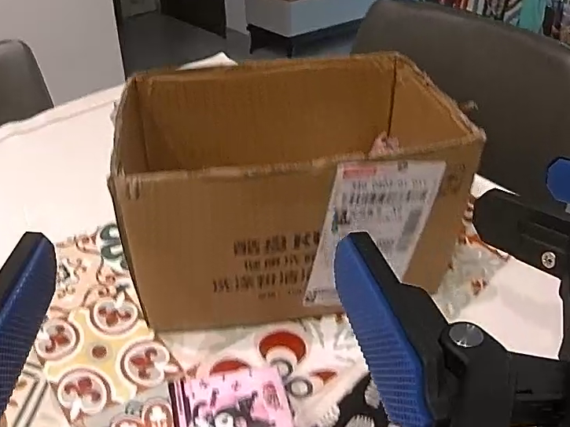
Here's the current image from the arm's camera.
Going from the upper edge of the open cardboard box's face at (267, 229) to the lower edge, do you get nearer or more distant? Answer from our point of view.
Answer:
More distant
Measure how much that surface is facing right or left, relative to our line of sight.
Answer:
12 deg right
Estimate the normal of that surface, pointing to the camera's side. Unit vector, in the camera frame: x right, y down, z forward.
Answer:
[0.19, 0.65, -0.73]
